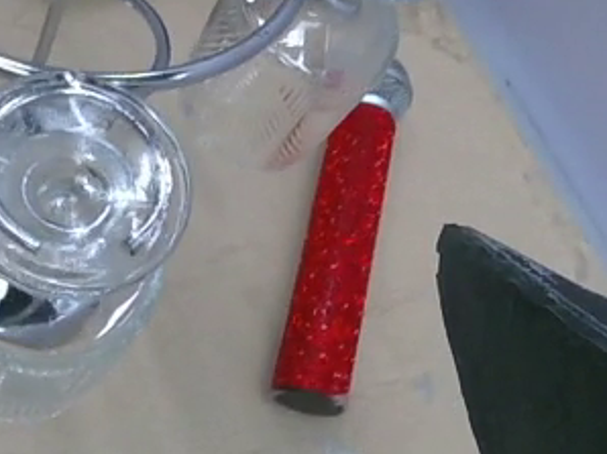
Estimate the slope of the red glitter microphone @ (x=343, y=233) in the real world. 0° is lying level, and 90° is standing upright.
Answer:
3°.
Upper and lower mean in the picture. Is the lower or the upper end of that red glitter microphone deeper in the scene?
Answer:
Upper.
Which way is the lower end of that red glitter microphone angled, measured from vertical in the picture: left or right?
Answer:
Left.
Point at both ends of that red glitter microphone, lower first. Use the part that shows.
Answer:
(x=303, y=412) and (x=381, y=58)
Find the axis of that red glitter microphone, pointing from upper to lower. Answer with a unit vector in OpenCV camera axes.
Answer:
(-0.22, 0.86, -0.47)
